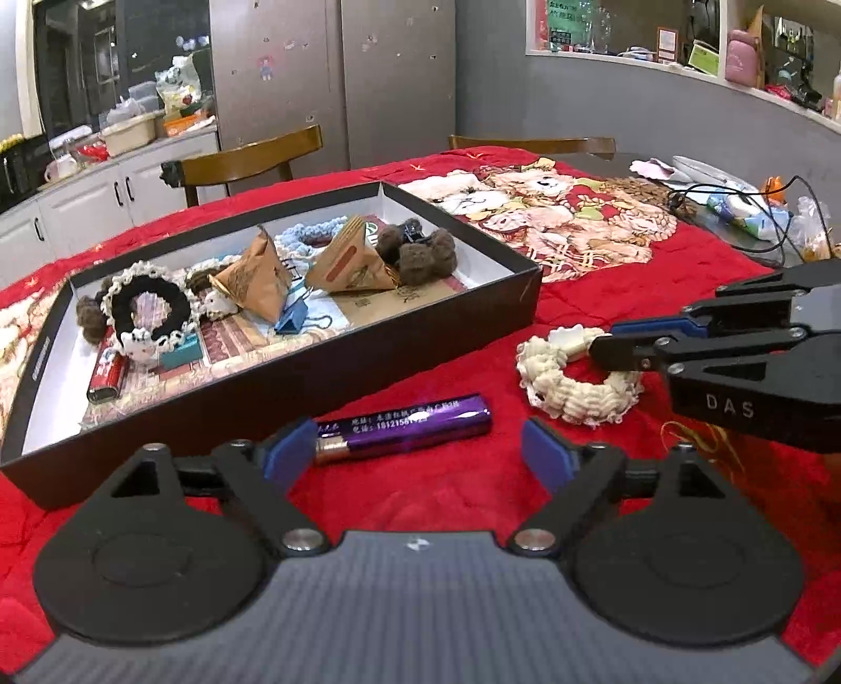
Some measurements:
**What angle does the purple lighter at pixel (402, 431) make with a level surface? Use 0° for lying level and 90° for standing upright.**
0°.

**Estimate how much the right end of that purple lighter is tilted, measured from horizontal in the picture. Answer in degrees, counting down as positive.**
-11

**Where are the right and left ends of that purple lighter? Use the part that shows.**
(491, 411) and (312, 447)

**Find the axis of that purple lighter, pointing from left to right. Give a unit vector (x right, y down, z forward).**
(0.97, -0.17, 0.19)

